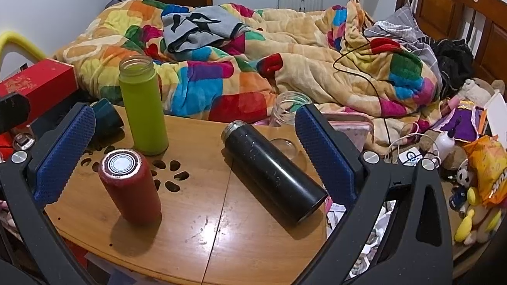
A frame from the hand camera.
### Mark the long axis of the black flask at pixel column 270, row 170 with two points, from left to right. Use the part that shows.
column 226, row 126 and column 313, row 212

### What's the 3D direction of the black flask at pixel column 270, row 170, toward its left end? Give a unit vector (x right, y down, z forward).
[-0.61, -0.60, 0.51]

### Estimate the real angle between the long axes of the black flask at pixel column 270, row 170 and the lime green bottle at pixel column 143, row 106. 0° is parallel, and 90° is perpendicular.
89°

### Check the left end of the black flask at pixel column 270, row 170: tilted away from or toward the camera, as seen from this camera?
away

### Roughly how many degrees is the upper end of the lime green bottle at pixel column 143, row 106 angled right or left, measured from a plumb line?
left by 1°

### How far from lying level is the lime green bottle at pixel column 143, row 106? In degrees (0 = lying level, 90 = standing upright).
88°

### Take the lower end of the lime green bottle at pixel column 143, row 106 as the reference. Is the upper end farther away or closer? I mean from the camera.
closer

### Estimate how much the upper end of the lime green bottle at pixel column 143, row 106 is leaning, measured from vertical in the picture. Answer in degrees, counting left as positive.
12

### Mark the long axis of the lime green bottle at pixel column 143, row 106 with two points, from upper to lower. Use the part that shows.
column 133, row 55 and column 154, row 156

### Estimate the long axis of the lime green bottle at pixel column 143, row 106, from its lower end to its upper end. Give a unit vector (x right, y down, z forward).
[0.07, -0.70, -0.71]

